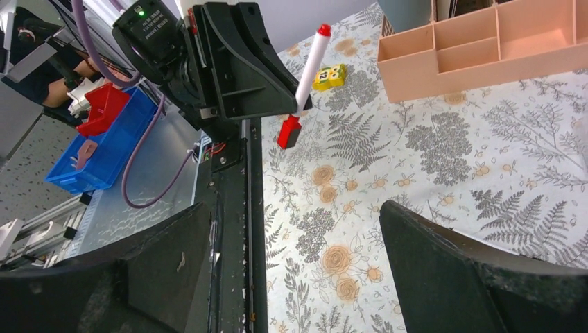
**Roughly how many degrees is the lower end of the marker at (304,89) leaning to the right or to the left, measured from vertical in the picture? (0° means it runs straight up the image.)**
Left by 19°.

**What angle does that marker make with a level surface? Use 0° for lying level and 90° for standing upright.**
48°.

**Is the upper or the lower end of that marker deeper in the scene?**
Lower.

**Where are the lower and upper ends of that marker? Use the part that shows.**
(283,149) and (326,24)

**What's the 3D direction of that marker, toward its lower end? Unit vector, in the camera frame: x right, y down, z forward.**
(-0.27, 0.69, 0.67)

